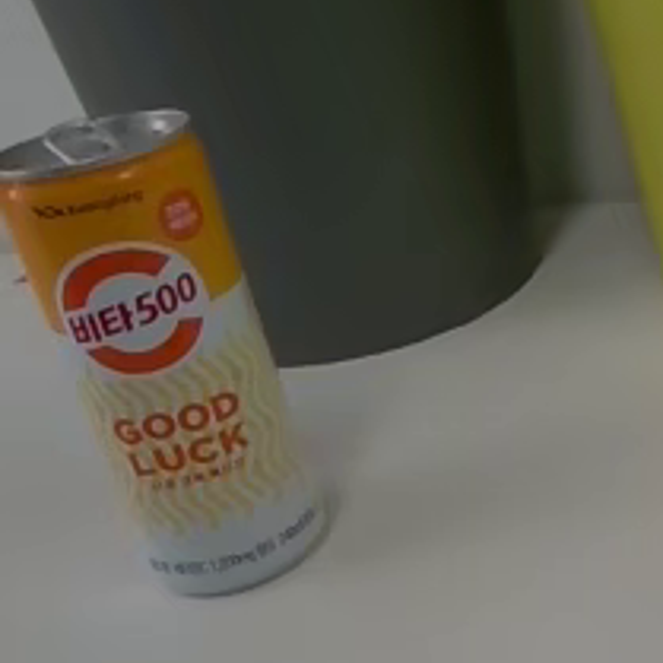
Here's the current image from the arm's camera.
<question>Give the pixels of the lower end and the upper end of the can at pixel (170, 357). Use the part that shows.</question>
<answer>(248, 585) and (90, 118)</answer>
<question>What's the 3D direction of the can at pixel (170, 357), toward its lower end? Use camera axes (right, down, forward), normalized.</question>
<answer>x=0.23, y=0.91, z=0.35</answer>
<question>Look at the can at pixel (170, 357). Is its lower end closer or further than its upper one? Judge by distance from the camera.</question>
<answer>Further.</answer>
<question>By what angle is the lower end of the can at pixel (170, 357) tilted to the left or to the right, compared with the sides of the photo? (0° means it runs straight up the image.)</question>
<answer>19° right.</answer>
